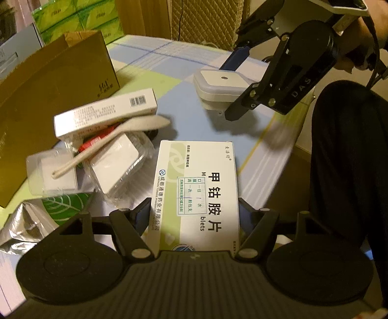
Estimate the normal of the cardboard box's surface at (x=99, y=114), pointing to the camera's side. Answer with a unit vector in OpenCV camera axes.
x=0.31, y=-0.20, z=-0.93
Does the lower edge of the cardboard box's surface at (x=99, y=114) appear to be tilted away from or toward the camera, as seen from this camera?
Toward.
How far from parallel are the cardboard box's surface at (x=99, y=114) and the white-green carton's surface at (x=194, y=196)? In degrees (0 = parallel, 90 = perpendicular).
25°.
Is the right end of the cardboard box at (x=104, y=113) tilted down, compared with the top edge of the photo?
No.
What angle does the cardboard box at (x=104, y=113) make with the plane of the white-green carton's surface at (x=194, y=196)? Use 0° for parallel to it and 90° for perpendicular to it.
6°.
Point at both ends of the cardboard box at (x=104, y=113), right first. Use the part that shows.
(x=155, y=97) and (x=55, y=133)
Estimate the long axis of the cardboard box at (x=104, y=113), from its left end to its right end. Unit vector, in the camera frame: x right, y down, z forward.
x=0.88, y=-0.35, z=0.33
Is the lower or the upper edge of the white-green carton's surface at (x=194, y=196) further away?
Upper.
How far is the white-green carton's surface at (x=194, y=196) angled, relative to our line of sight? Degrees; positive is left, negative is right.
0
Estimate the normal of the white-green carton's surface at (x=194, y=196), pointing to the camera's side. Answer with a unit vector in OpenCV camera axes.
x=0.00, y=-0.50, z=-0.86
